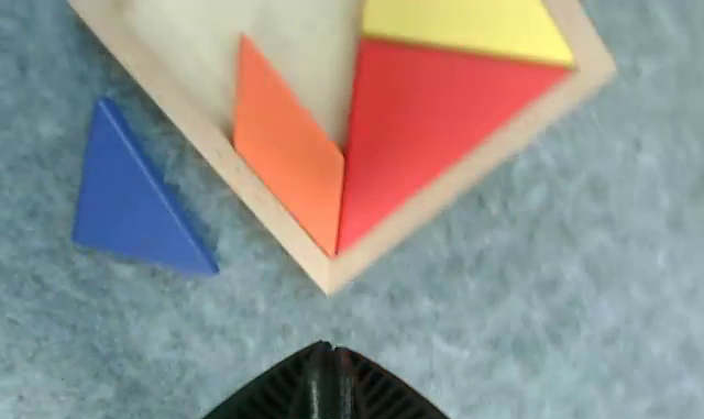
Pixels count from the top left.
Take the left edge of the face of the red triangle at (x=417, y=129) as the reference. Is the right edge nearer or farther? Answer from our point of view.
farther
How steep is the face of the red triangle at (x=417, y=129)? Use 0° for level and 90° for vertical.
2 degrees
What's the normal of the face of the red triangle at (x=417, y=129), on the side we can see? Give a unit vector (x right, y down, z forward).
[0.08, 0.17, -0.98]
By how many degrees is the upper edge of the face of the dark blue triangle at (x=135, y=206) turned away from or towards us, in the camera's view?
8 degrees towards
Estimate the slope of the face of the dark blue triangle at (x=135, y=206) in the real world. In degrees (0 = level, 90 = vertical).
1 degree
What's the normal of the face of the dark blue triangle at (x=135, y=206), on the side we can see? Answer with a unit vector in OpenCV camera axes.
[0.06, 0.12, -0.99]
